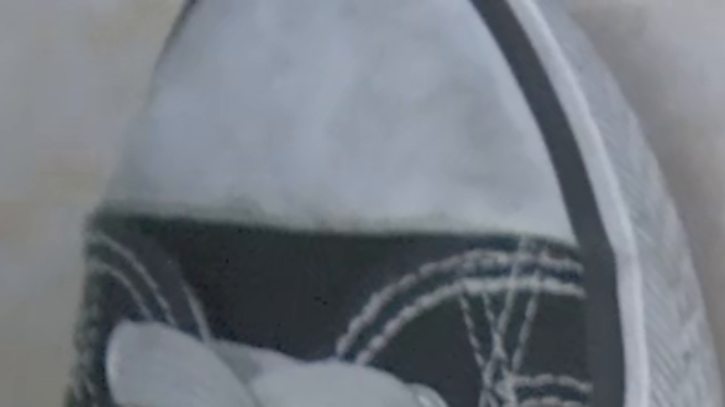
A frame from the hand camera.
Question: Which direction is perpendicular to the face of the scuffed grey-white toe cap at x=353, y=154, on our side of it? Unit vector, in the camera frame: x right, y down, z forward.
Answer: [-0.46, -0.56, -0.69]

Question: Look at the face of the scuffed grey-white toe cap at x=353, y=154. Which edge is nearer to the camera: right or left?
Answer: right

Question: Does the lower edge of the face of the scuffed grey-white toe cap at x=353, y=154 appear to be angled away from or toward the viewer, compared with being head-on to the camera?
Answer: toward

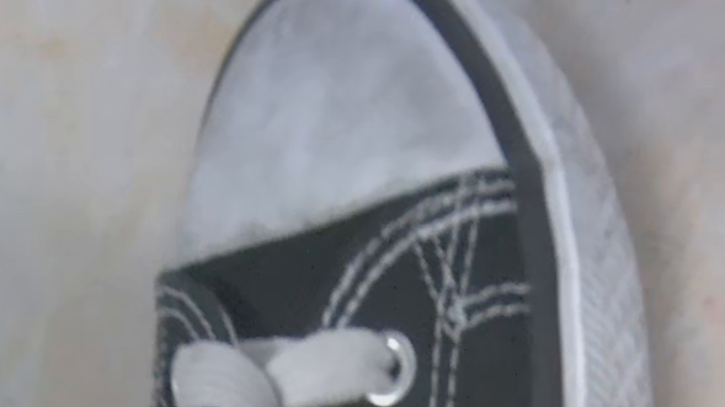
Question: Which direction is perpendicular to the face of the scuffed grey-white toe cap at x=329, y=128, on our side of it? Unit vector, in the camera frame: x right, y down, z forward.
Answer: [-0.53, -0.51, -0.68]

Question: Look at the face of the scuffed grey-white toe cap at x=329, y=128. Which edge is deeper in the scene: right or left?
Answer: left

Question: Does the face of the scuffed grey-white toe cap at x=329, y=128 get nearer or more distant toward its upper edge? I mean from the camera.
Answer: more distant

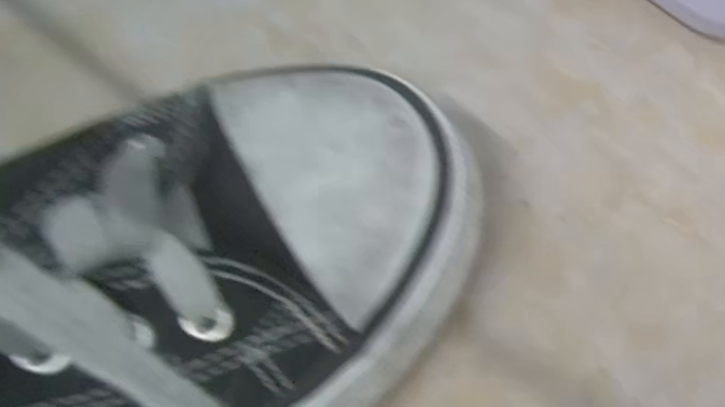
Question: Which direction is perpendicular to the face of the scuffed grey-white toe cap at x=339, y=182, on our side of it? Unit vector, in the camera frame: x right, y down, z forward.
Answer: [-0.04, -0.35, -0.94]

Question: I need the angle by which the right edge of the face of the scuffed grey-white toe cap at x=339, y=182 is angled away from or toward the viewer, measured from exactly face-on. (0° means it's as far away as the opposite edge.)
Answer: toward by 4 deg

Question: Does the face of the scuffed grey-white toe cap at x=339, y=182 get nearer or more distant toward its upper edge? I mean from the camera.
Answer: more distant

